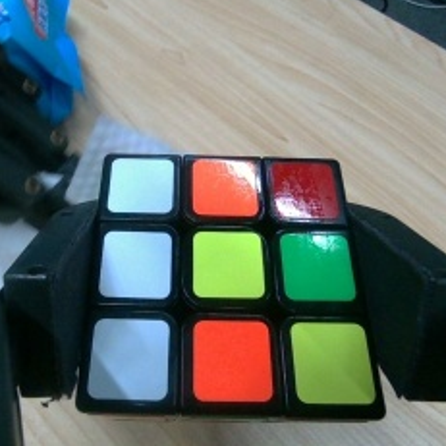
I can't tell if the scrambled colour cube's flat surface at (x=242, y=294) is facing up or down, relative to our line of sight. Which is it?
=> Up.
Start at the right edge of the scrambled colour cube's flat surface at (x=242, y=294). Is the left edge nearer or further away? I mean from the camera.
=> Nearer.
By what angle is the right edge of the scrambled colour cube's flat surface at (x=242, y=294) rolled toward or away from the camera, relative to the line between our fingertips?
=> 1 degree away.
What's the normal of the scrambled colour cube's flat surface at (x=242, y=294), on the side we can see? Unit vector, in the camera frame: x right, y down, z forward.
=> (0.12, -0.45, -0.88)
